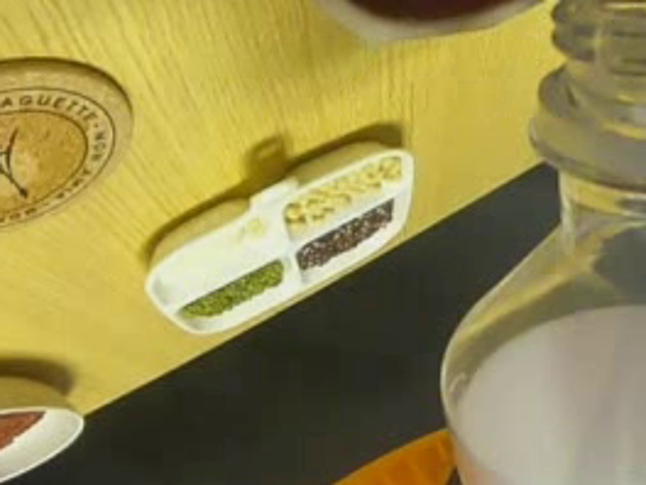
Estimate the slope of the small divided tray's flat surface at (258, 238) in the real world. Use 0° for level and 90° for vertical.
9°
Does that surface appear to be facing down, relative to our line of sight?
yes
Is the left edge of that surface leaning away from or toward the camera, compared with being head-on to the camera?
toward the camera
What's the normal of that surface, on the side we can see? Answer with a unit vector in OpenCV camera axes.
(0.53, 0.71, -0.46)
